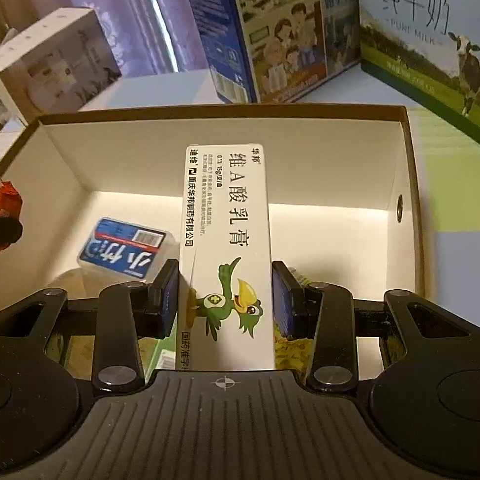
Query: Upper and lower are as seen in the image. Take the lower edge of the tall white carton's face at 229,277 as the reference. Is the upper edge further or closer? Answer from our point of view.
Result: Further.
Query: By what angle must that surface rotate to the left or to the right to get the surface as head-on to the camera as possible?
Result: Turn it right by 3 degrees.
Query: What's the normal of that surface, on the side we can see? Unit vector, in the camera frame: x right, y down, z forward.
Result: x=-0.03, y=-0.42, z=-0.91
